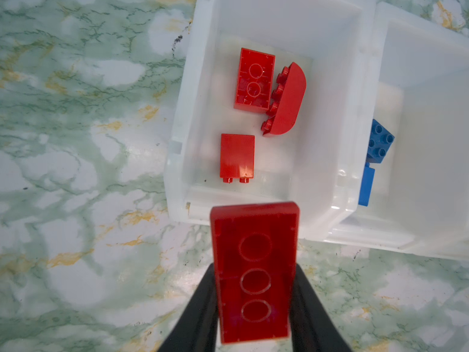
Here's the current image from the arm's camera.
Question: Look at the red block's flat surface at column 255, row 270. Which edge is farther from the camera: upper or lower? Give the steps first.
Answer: Normal (right, down, forward): [-0.01, 0.36, -0.93]
Result: the lower edge

